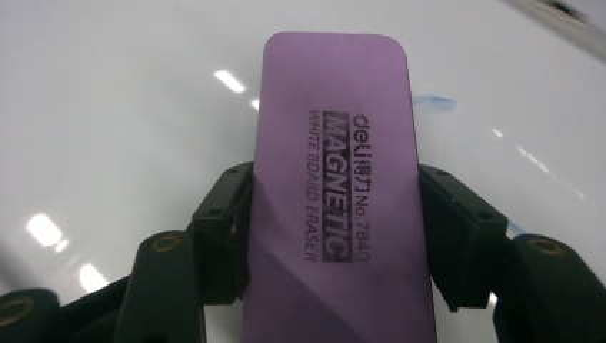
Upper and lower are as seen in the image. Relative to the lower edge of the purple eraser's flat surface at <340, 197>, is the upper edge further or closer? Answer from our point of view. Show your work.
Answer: Normal (right, down, forward): x=0.00, y=-0.27, z=-0.96
Result: further
